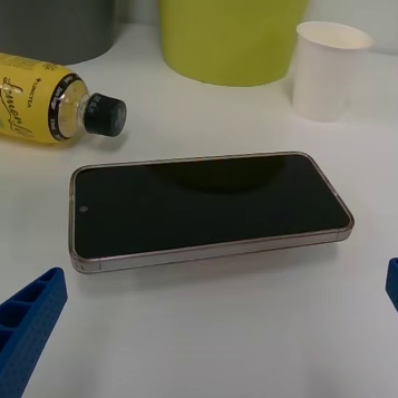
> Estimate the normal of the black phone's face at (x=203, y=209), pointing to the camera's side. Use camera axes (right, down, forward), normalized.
[0.07, -0.75, -0.66]
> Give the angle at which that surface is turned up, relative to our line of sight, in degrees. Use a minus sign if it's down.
48
